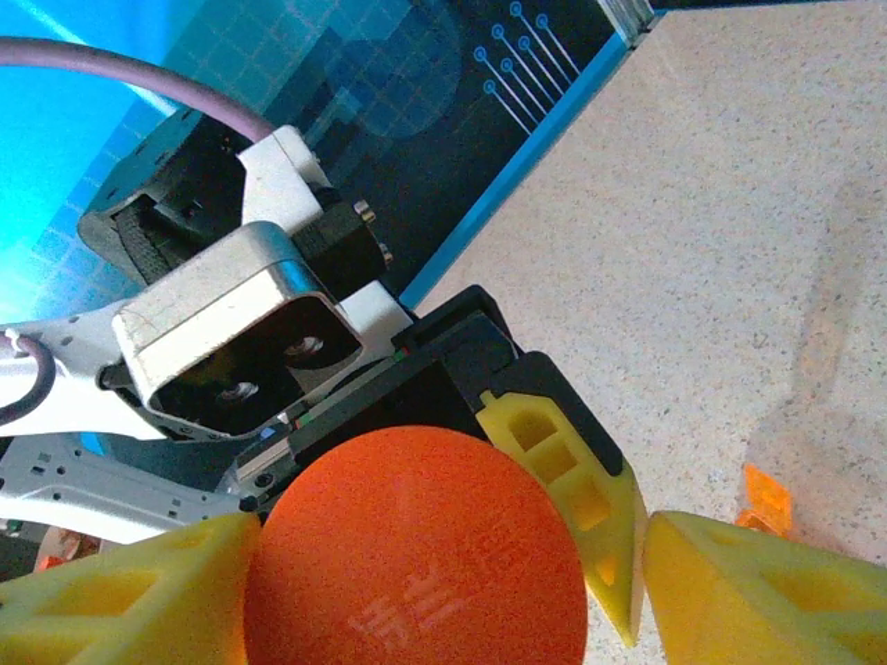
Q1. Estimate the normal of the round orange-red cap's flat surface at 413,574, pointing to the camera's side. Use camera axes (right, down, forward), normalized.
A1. (-0.03, -0.33, -0.94)

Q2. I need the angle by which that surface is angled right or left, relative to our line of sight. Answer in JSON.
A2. {"direction": "left", "degrees": 5}

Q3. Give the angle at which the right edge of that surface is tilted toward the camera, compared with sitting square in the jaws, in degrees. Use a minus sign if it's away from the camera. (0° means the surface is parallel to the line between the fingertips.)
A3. 1

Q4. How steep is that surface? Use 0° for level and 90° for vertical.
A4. 45°

